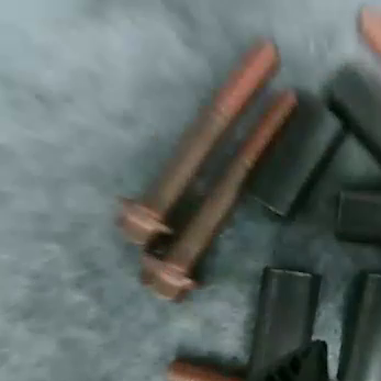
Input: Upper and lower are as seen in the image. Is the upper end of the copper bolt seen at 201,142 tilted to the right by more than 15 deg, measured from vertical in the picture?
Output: Yes.
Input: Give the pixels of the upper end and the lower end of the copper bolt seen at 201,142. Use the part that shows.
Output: 273,43 and 129,240
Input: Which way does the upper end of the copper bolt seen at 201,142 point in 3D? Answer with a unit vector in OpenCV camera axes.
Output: x=0.58, y=-0.82, z=-0.02
